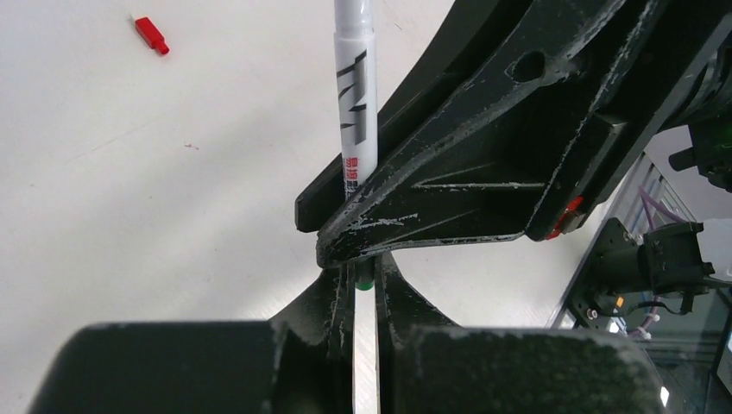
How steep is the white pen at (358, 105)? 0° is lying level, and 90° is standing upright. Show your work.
Ends: lower (359, 197); upper (356, 0)
Axis, upper to lower (right, down, forward): x=0.00, y=0.76, z=0.66
Up: x=0.42, y=-0.29, z=-0.86
Result: 51°.

